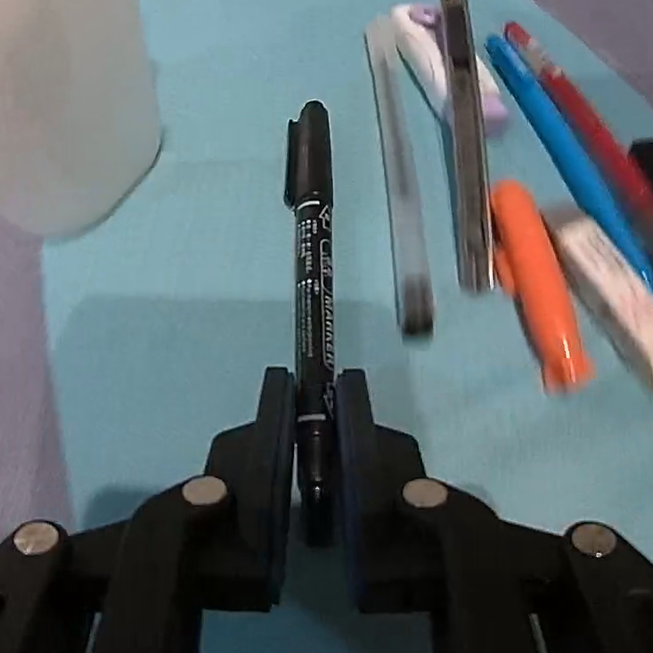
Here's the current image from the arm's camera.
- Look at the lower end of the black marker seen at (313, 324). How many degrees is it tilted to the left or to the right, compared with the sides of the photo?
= 0 degrees.
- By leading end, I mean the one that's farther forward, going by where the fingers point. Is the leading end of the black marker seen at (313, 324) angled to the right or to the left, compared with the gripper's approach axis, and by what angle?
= Left by 1 degree.
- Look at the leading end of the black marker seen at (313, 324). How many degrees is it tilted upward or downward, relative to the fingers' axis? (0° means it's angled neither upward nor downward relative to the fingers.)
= Up by 37 degrees.
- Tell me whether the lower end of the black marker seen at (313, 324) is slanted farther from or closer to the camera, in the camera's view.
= Closer.
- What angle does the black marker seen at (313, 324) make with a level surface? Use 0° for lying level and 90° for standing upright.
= 1 degree.
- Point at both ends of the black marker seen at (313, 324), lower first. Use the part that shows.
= (315, 545) and (311, 101)
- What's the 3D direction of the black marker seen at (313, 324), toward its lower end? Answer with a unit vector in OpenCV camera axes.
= (0.02, 0.87, -0.50)
